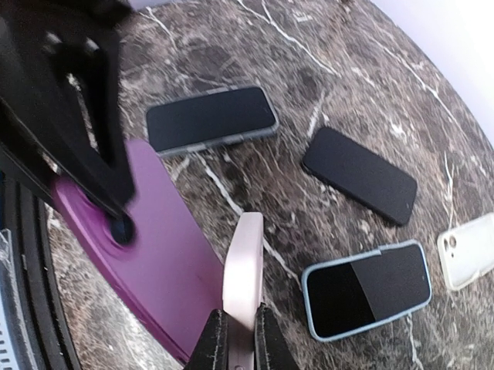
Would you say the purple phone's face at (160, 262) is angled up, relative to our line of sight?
Yes
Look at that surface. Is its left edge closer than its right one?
Yes
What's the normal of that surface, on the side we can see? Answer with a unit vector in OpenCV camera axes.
(0.86, -0.37, -0.37)
